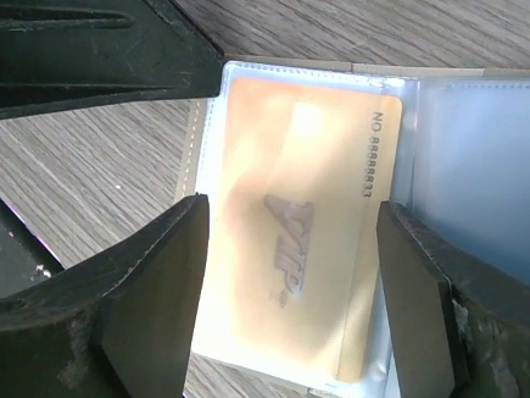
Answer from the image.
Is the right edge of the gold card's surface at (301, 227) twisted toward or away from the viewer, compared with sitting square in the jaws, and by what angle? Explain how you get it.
Normal (right, down, forward): (-0.42, 0.06, -0.90)
Line between the fingertips: (1.00, 0.01, -0.06)
Result: 21 degrees toward
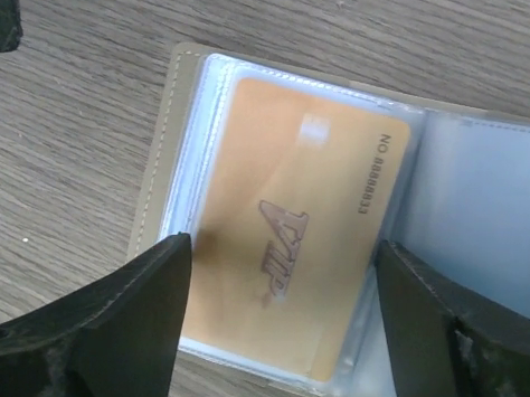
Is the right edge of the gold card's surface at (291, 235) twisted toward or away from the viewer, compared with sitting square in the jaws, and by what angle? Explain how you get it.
Normal (right, down, forward): (-0.20, 0.08, -0.98)
Line between the fingertips: (1.00, 0.01, -0.05)
Result: 9 degrees toward
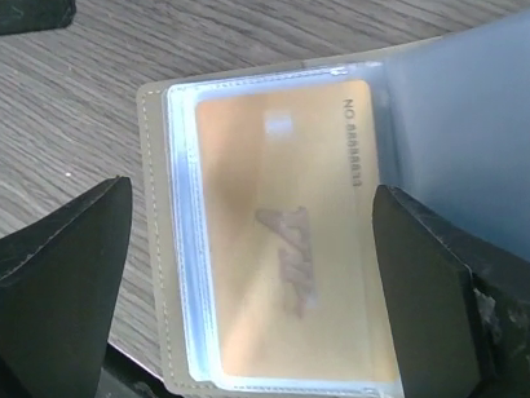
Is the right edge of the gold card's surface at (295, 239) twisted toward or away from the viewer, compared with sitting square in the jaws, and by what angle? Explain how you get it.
Normal (right, down, forward): (-0.26, 0.11, -0.96)
Line between the fingertips: (1.00, 0.00, 0.01)
Result: 16 degrees toward
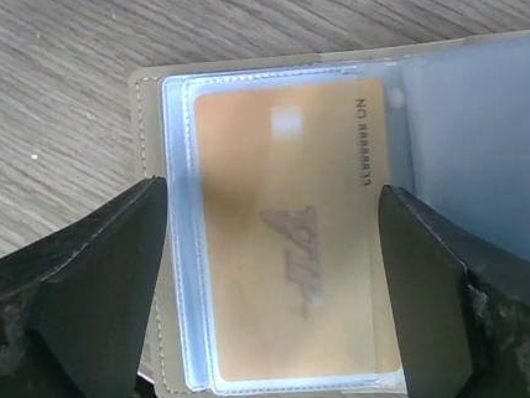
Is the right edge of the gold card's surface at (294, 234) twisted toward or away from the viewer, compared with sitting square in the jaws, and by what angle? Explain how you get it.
Normal (right, down, forward): (-0.06, 0.17, -0.98)
Line between the fingertips: (1.00, 0.01, -0.02)
Result: 2 degrees toward
